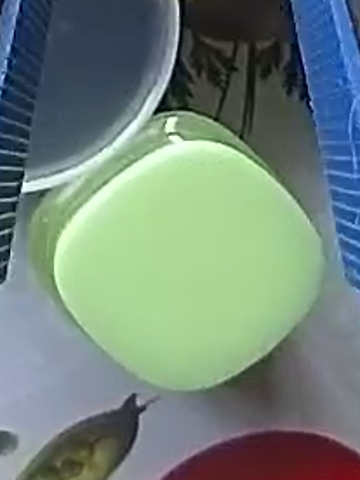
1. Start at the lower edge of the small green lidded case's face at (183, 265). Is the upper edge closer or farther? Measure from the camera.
Closer.
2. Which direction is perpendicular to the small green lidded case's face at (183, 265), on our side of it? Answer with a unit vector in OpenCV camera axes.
x=0.14, y=0.15, z=-0.98
